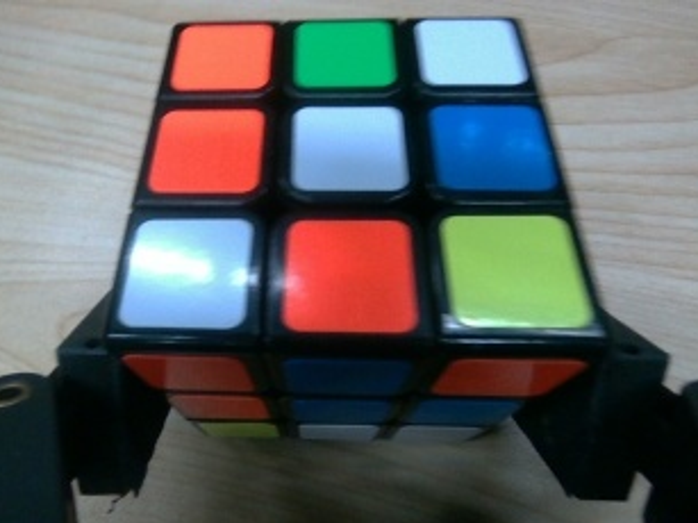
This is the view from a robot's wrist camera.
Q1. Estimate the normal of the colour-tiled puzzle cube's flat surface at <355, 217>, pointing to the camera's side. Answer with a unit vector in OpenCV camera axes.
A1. [0.07, -0.41, -0.91]

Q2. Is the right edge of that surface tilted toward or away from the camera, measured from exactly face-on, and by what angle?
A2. Away from the camera by 5 degrees

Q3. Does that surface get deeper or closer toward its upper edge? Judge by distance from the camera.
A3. Deeper

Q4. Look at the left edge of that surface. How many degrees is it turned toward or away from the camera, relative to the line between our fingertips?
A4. Away from the camera by 3 degrees

